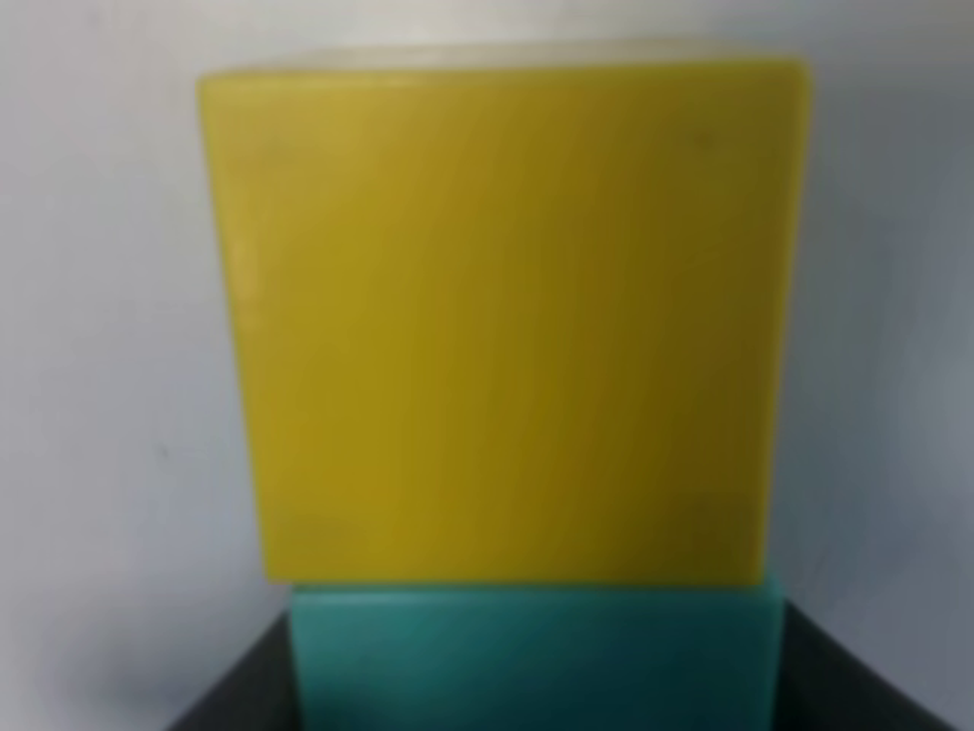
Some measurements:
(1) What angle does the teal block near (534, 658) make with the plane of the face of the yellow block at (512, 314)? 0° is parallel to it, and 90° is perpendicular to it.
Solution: 1°
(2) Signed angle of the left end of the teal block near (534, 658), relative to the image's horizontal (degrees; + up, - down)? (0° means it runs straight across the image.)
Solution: 1
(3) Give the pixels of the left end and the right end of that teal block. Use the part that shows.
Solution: (287, 657) and (789, 662)
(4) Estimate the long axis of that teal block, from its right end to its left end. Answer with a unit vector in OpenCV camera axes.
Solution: (-1.00, 0.00, 0.03)
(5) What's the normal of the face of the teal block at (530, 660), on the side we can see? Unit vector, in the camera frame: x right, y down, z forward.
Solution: (-0.03, 0.33, -0.94)
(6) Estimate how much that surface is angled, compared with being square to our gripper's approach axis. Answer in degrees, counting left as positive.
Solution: 2
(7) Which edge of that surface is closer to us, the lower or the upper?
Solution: upper
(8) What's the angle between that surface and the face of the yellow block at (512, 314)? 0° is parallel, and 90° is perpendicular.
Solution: 1°
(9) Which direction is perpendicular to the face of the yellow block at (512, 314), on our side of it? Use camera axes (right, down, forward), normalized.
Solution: (-0.01, 0.35, -0.94)
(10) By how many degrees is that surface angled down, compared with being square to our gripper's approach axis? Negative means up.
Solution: -1
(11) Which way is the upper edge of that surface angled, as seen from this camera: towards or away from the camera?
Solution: towards
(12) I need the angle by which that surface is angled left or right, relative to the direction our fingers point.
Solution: left by 1°
